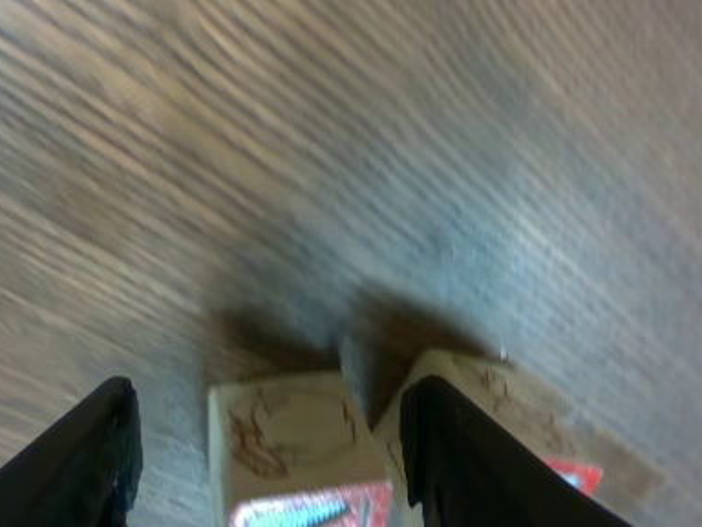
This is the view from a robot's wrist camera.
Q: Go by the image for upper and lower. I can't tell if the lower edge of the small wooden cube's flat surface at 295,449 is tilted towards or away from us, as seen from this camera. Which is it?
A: Towards.
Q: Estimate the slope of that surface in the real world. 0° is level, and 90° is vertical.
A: 87°.
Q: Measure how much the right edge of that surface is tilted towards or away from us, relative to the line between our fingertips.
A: 2° away.
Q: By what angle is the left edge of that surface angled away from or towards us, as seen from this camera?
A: 5° towards.
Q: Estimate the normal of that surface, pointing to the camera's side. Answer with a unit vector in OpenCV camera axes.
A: [0.10, -0.86, -0.51]
